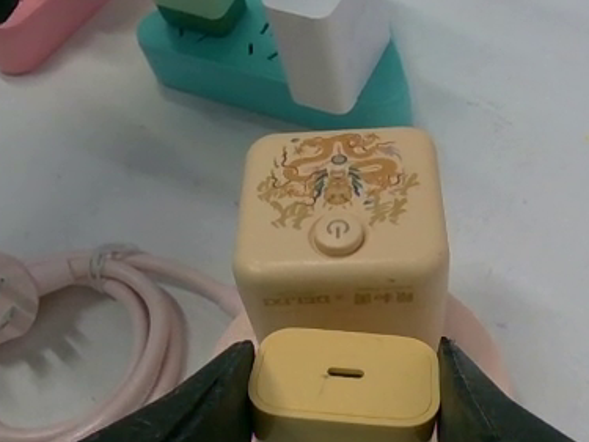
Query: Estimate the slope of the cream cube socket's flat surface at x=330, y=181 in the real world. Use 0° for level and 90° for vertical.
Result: 1°
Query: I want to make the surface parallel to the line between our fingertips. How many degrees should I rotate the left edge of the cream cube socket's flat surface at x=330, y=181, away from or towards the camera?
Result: Turn it 2° towards the camera
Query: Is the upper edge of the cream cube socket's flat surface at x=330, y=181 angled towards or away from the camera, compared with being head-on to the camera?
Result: Away from the camera
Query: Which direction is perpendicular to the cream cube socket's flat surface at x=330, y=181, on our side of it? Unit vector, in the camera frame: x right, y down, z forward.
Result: [-0.14, -0.66, -0.74]
